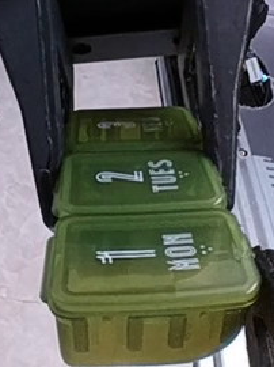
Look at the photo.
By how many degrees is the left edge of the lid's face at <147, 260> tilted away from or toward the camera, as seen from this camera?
Toward by 1°.
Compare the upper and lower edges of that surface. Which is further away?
Upper.
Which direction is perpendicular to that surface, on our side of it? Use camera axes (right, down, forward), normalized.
[0.00, -0.81, -0.59]
